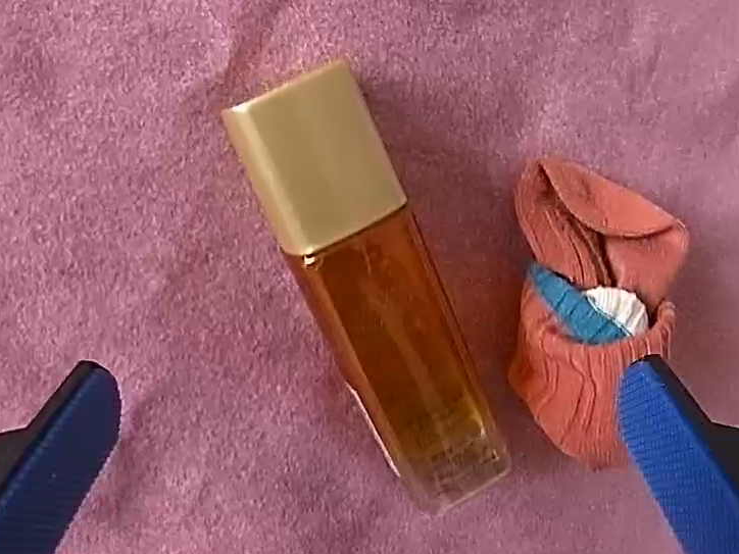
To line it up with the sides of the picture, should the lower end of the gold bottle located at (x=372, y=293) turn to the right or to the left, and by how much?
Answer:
turn it 26° left
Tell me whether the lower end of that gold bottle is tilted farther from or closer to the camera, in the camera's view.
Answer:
farther
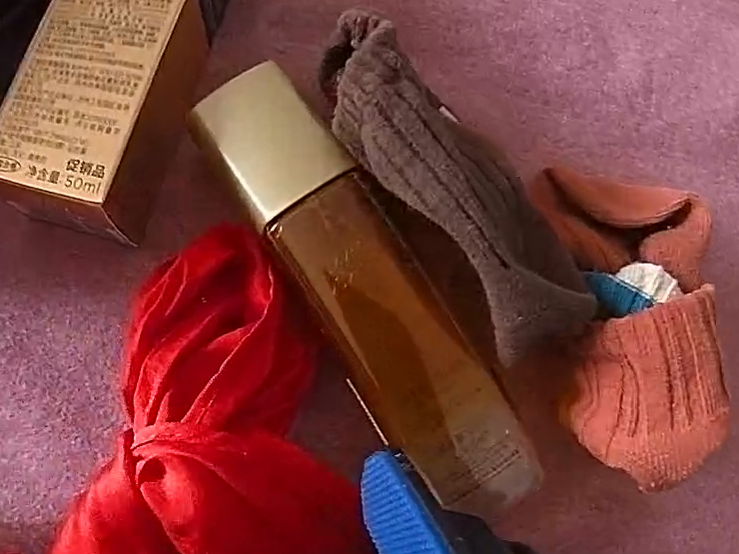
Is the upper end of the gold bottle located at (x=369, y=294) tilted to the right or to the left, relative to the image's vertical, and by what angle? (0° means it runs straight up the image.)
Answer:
33° left
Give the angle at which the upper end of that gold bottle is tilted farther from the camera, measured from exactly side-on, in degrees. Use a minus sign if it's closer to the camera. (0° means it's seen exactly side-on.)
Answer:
3
